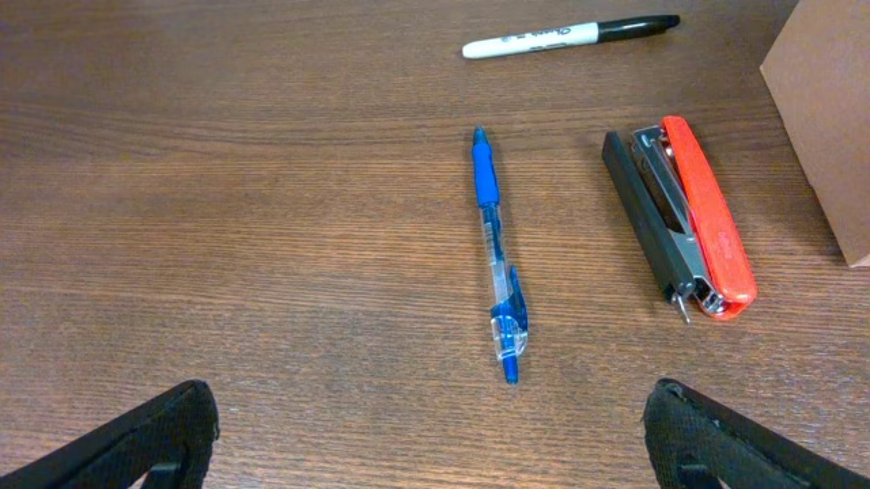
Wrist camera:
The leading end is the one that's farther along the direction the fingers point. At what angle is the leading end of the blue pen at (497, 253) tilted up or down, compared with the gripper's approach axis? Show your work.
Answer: Ends: upper (476, 127); lower (519, 382)
Axis, lower to upper (right, down, forward): (-0.08, -0.87, 0.49)
Fingers: (0.01, -0.44, 0.90)
Result: 35° up.
